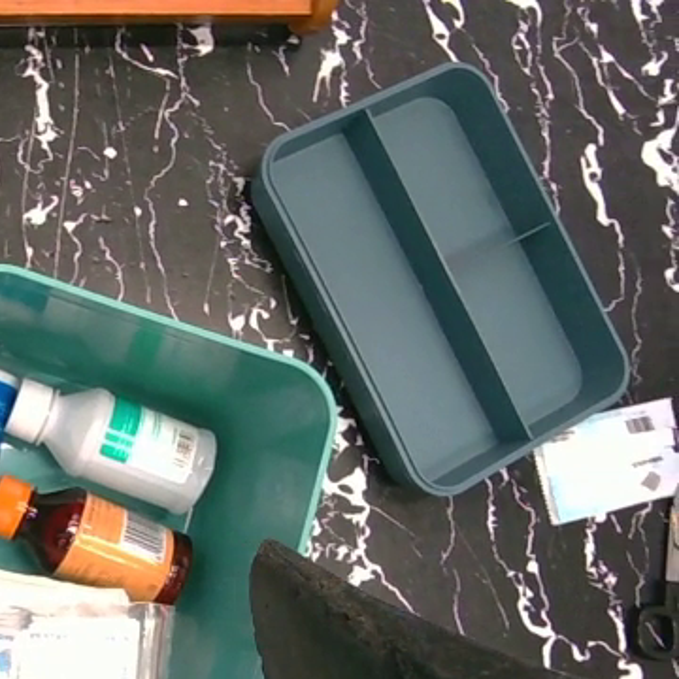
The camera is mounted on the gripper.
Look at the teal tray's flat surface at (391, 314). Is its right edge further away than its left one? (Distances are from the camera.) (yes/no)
Yes.
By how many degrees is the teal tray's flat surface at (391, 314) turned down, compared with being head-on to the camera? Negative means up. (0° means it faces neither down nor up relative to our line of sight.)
-16
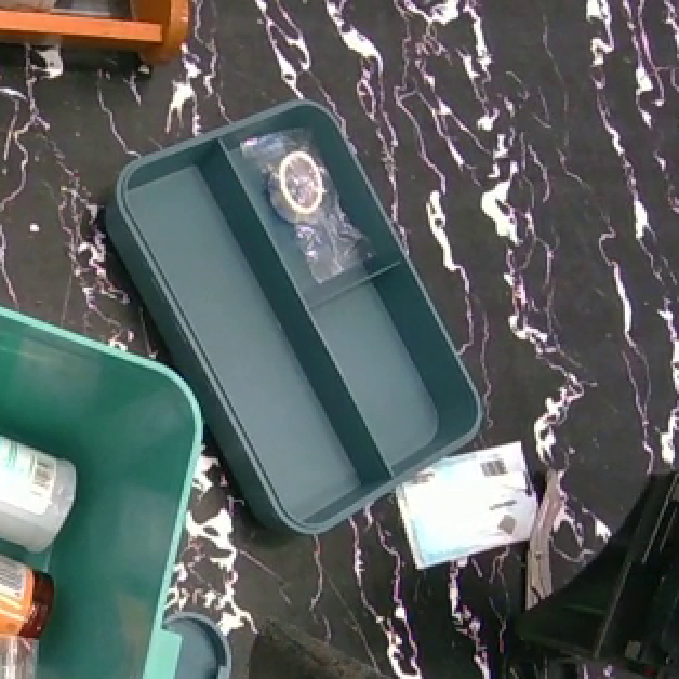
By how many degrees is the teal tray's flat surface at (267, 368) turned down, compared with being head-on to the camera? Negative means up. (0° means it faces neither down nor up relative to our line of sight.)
-19
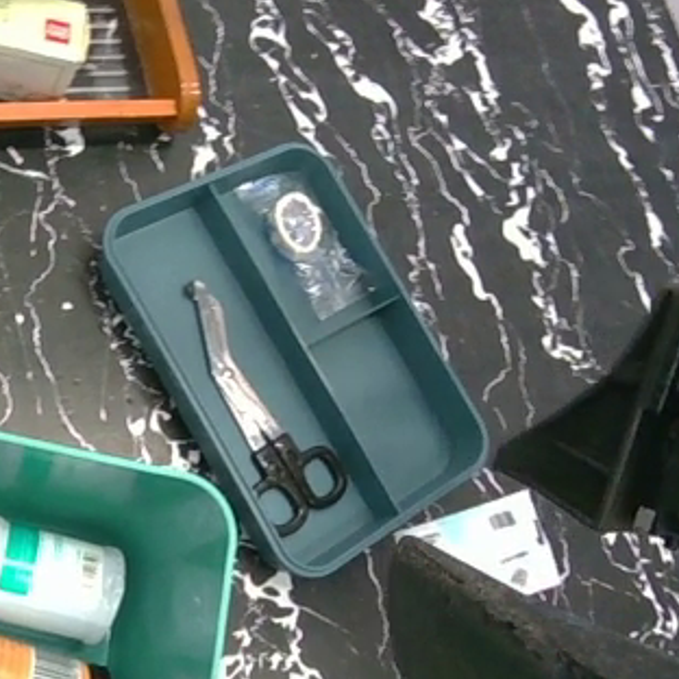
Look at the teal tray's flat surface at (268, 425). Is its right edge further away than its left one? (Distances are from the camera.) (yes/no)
Yes.
